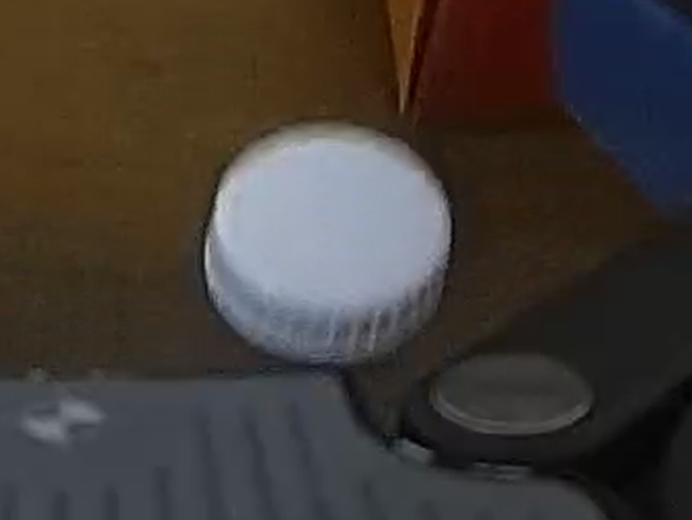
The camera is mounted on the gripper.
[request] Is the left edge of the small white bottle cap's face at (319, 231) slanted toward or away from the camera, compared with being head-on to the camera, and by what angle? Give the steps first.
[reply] Normal (right, down, forward): [0.12, -0.56, -0.82]
Result: toward the camera by 8°
